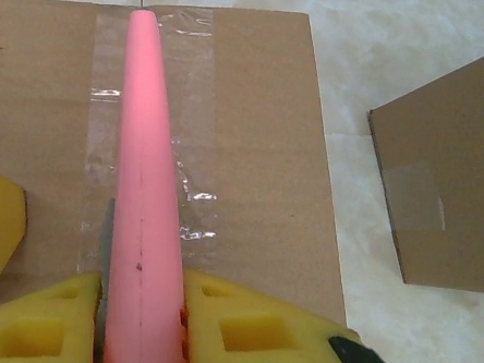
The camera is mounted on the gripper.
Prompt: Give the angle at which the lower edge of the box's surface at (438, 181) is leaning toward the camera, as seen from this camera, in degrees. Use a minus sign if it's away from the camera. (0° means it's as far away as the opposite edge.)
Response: -7

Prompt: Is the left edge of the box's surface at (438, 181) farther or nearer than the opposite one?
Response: farther

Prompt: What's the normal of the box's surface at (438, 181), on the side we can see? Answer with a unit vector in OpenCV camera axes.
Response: [-0.95, 0.06, -0.32]

